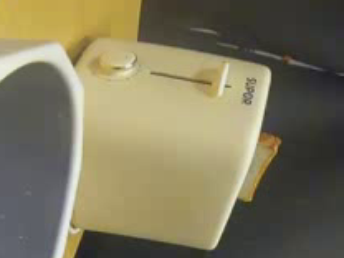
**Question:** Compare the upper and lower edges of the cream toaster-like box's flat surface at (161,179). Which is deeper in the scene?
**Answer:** the lower edge

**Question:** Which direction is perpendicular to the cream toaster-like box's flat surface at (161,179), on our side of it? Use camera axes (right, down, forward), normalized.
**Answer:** (-0.19, 0.68, -0.71)

